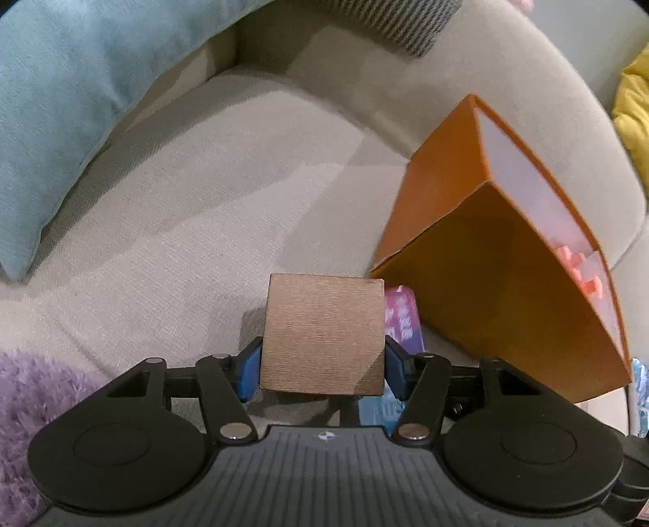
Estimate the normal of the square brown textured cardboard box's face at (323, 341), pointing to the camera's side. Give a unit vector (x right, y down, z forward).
x=0.03, y=-0.39, z=-0.92
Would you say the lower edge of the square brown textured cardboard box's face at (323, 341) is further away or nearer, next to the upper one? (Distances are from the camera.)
nearer
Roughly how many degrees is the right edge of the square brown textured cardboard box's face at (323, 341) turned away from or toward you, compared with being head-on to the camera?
away by 1 deg
